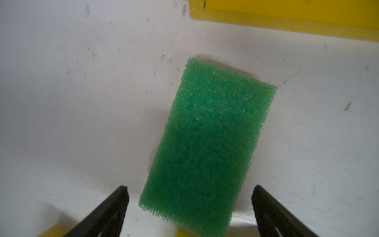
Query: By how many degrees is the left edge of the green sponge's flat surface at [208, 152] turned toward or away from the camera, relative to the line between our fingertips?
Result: away by 5°
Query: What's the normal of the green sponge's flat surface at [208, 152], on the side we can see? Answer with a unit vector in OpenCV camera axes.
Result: (-0.07, 0.00, -1.00)
